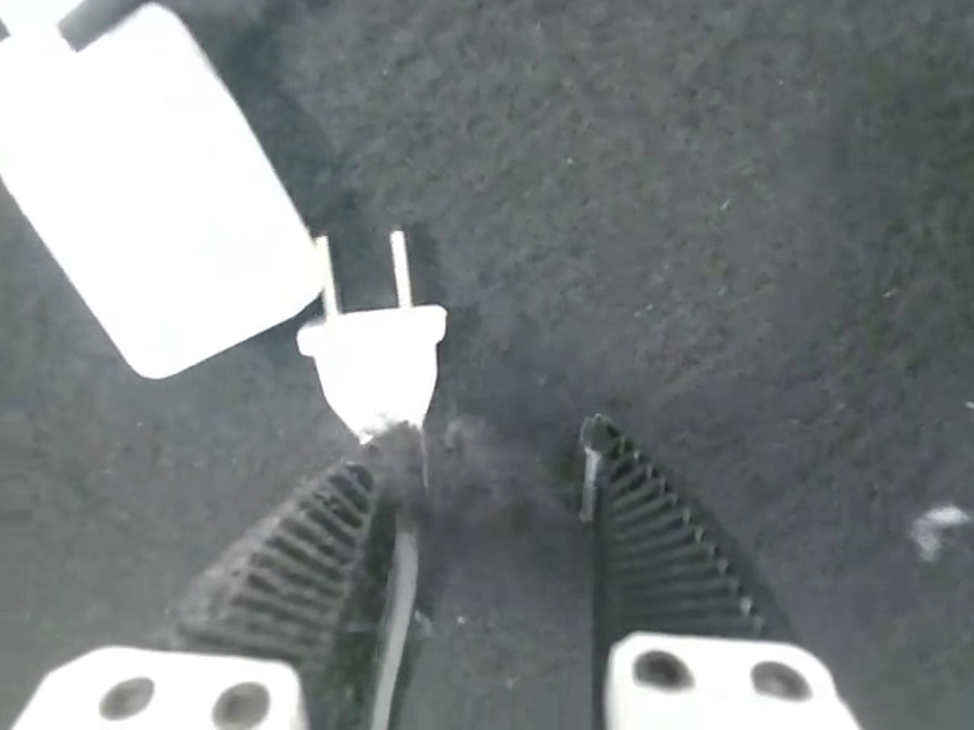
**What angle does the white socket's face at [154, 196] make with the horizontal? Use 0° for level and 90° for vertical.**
7 deg

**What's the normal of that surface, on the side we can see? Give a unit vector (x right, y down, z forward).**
x=0.14, y=0.30, z=-0.95

